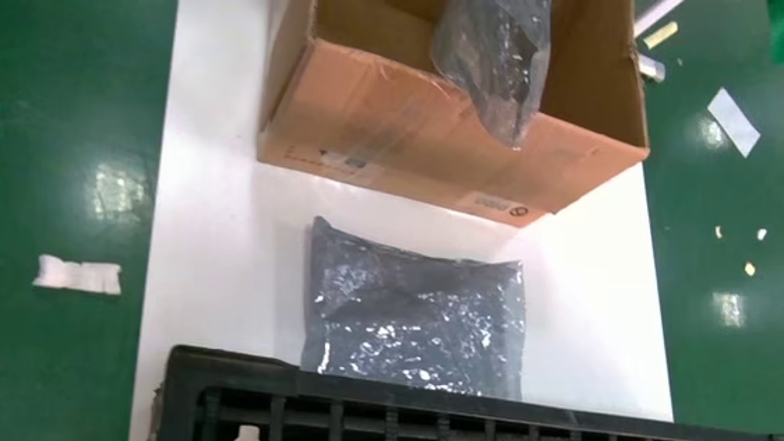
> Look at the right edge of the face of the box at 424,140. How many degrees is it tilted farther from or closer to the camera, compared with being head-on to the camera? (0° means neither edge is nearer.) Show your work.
Normal (right, down, forward): x=-0.03, y=0.90, z=-0.43
Result: 0 deg
